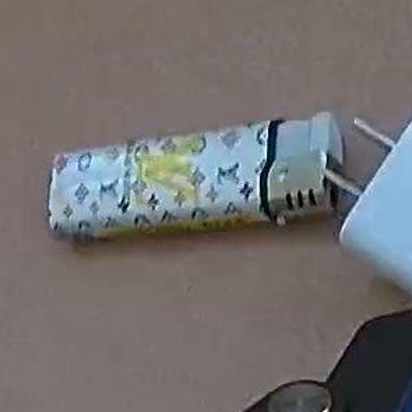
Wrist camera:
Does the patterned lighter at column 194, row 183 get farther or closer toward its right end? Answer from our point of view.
closer

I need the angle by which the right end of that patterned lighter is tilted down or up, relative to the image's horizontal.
up by 6°

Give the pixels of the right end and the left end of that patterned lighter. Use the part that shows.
column 346, row 166 and column 45, row 197

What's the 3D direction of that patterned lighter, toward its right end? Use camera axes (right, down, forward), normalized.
[0.87, -0.10, -0.48]

